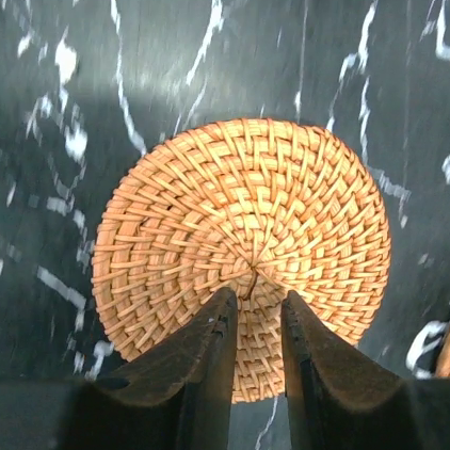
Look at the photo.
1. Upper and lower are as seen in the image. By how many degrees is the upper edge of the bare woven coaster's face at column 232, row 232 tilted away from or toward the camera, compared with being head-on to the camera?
Toward by 11 degrees.
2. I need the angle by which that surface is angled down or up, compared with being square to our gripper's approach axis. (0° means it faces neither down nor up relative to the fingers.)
Up by 37 degrees.
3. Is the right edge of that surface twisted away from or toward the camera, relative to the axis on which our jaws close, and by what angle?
Away by 14 degrees.
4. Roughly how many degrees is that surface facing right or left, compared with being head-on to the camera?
Right by 10 degrees.
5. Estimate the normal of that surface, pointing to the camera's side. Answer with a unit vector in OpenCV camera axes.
x=0.16, y=0.18, z=-0.97
